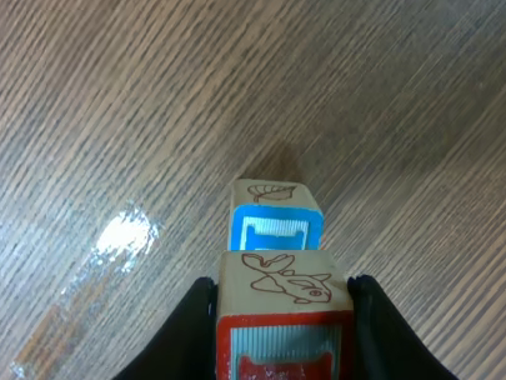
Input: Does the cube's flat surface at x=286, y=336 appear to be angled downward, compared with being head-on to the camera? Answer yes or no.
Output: yes
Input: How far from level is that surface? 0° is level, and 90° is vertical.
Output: 6 degrees
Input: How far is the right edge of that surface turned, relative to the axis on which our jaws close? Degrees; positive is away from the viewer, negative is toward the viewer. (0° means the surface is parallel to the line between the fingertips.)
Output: 7
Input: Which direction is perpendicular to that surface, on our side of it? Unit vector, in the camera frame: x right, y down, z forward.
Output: [0.04, 0.20, -0.98]
